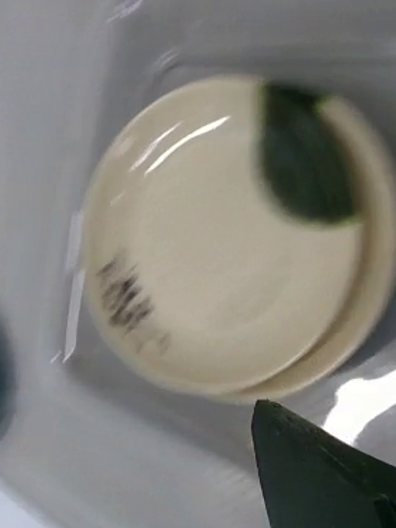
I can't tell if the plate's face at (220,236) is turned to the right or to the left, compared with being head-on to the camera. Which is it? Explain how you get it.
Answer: Normal (right, down, forward): (-0.54, -0.03, -0.84)
Result: Left.
